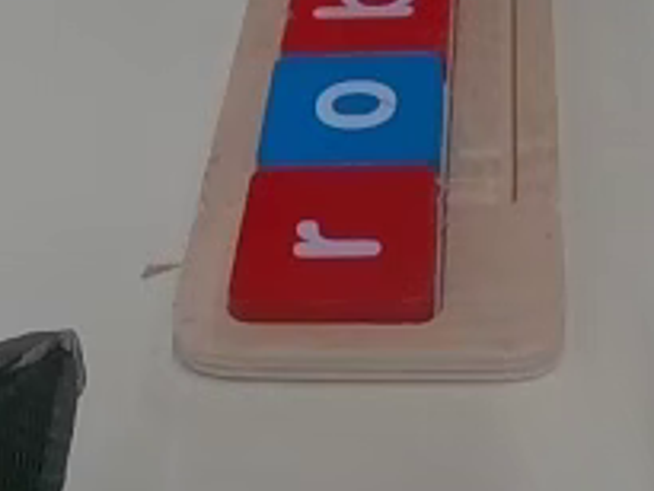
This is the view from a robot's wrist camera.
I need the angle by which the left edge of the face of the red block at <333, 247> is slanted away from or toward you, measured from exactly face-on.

7 deg away from me

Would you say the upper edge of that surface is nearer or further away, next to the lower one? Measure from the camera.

further away

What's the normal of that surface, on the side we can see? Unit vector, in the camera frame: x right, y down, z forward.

[-0.10, -0.68, -0.73]

